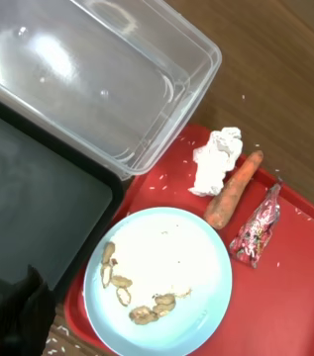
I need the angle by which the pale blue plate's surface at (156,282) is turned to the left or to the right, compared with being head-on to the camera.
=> to the right by 12°
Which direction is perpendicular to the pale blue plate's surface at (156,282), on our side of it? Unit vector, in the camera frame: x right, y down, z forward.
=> x=0.21, y=-0.15, z=-0.97
